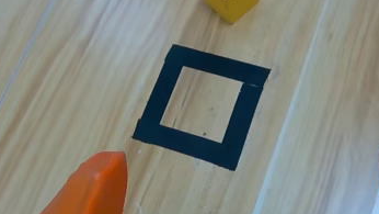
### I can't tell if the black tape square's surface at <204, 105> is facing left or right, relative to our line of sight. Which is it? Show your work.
Normal (right, down, forward): (-0.24, -0.38, -0.89)
Result: Left.

